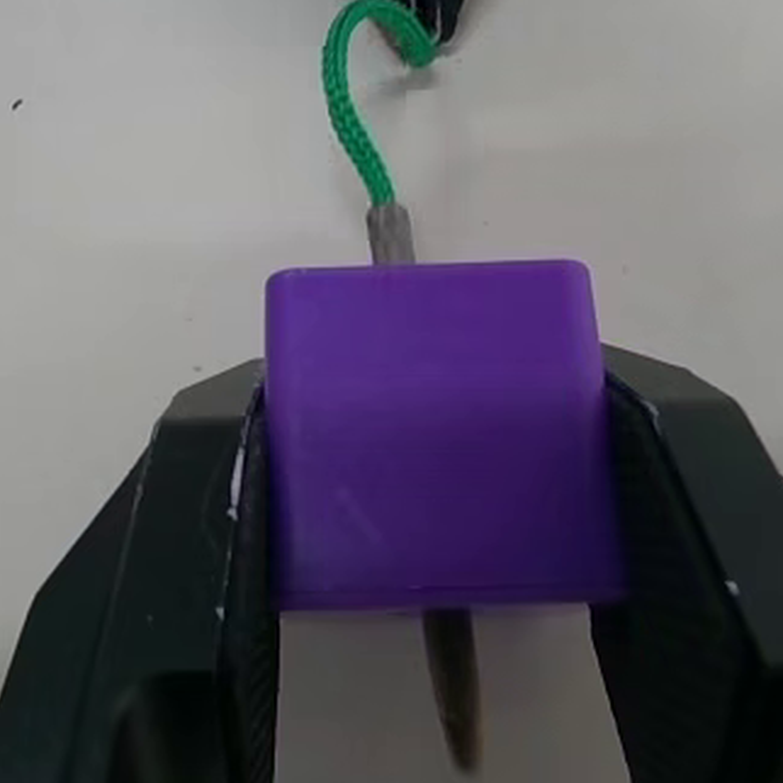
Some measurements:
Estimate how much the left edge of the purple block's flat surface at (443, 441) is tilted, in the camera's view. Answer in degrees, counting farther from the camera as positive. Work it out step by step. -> Normal (right, down, forward): x=0.00, y=-0.27, z=-0.96
Result: -3
